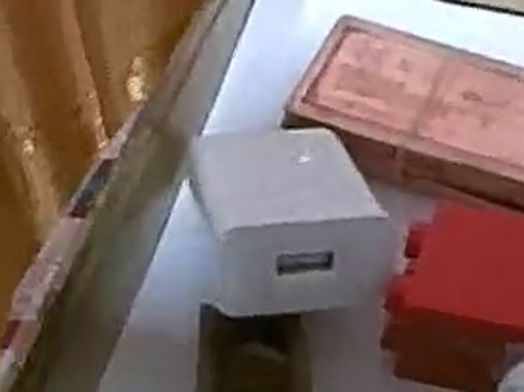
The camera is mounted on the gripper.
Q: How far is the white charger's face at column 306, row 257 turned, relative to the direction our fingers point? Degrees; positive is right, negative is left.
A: 9
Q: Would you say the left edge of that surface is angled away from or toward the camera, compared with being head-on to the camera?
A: toward
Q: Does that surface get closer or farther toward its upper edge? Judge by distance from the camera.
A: closer
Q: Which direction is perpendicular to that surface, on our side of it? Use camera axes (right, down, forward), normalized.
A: (0.17, 0.40, -0.90)
